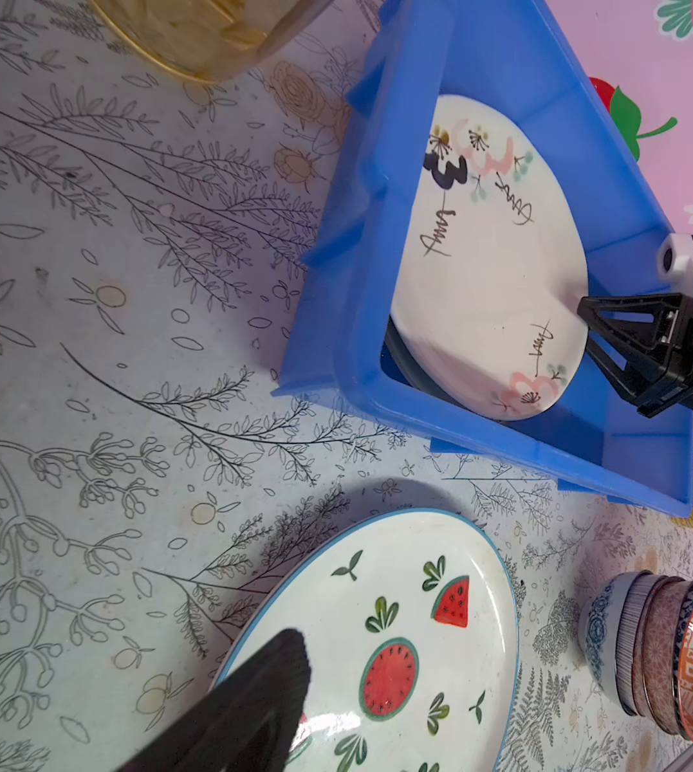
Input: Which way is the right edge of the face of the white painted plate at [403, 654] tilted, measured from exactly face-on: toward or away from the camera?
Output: away
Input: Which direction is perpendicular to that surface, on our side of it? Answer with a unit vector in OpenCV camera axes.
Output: (0.47, -0.07, -0.88)
